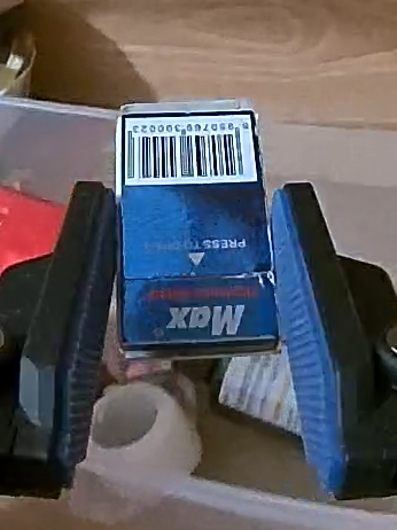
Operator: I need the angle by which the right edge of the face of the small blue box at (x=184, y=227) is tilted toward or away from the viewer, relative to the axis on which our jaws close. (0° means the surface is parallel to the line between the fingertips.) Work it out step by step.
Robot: Normal (right, down, forward): (0.05, -0.31, -0.95)
Line between the fingertips: (1.00, 0.00, 0.02)
Result: Away from the viewer by 2°.
